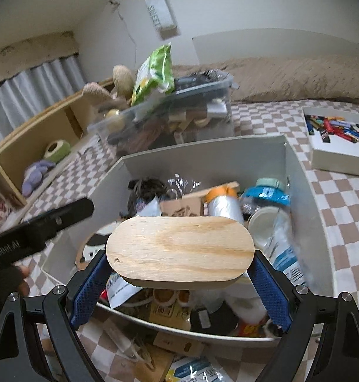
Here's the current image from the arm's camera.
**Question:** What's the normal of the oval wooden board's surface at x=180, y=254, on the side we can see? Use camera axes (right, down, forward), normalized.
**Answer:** [-0.04, -0.69, -0.72]

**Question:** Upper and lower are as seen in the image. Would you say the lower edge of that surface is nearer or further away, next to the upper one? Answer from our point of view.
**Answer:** Nearer.

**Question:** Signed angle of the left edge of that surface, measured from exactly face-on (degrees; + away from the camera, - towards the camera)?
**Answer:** 2

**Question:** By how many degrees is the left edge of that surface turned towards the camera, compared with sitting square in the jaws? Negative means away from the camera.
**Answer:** -2

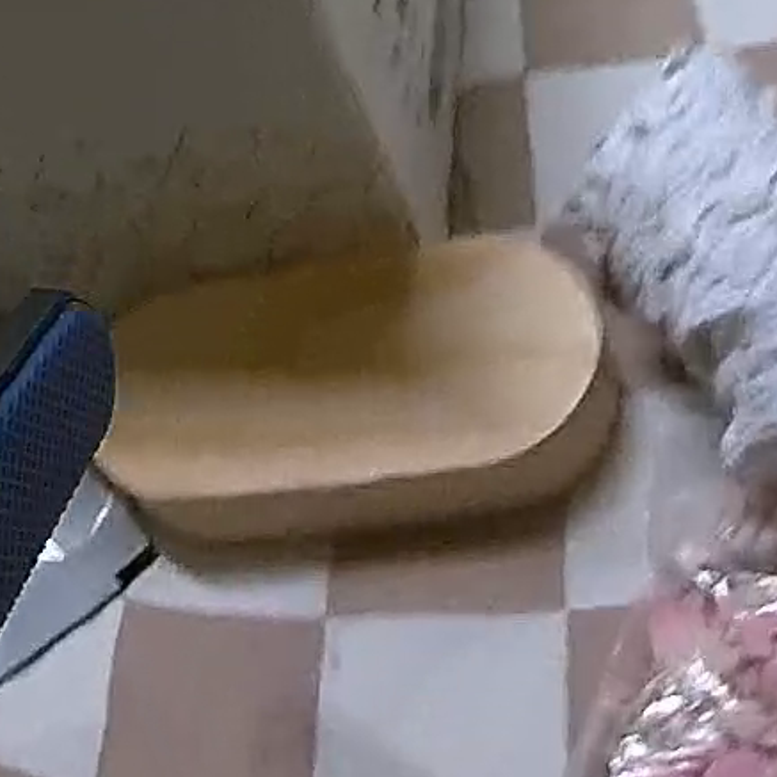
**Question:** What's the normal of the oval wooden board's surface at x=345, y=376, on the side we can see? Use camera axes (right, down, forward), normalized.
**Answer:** [-0.29, -0.41, -0.86]

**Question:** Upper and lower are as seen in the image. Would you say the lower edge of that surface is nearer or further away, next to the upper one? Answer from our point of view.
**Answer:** Nearer.

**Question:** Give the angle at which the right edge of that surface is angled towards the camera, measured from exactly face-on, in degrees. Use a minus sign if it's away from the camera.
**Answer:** 21

